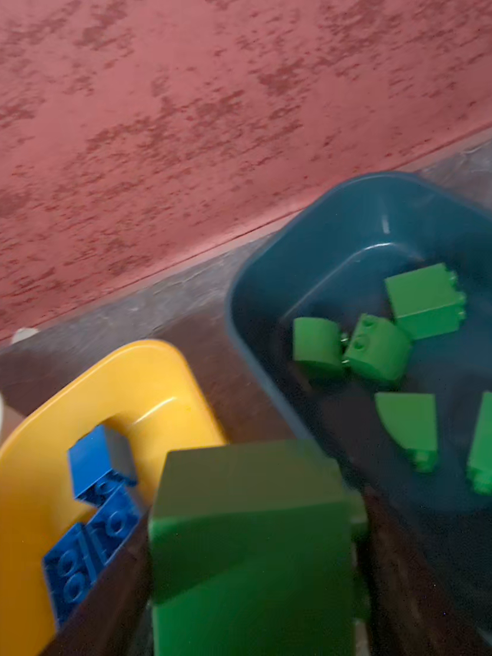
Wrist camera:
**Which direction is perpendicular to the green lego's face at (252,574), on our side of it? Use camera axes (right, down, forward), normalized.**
(-0.01, 0.10, -1.00)

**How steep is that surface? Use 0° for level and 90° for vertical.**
45°

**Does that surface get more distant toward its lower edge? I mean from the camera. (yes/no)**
yes

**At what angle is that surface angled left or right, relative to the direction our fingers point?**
1° right

